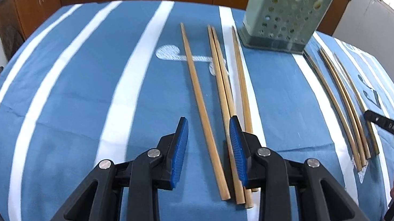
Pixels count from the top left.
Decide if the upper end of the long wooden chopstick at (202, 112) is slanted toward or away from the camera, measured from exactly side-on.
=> away
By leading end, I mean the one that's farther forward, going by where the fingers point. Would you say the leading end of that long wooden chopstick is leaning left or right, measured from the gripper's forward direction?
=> left
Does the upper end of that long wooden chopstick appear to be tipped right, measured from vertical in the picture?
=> nope
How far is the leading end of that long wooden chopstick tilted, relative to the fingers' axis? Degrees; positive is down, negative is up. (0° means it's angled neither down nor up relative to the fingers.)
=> -33
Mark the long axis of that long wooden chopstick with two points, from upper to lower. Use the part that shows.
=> (181, 23) and (227, 199)
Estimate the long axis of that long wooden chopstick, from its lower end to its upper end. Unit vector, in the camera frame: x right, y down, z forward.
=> (-0.19, -0.84, 0.51)
